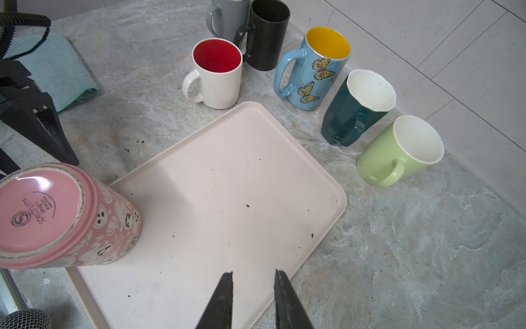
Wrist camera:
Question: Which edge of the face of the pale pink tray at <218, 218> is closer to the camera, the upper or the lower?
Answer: lower

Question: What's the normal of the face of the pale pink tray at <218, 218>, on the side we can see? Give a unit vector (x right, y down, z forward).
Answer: [0.20, -0.45, -0.87]

